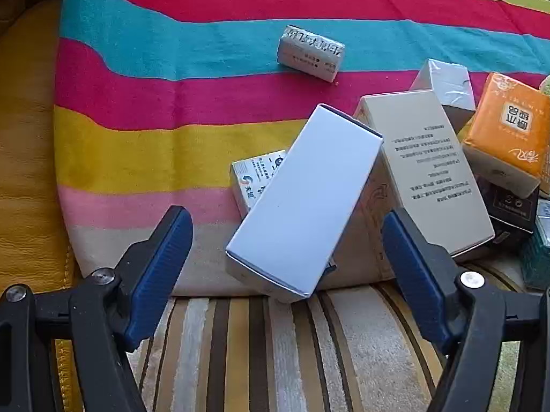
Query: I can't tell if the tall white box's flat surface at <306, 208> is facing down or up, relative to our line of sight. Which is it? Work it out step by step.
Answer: Normal (right, down, forward): [0.13, -0.36, -0.92]
Result: up
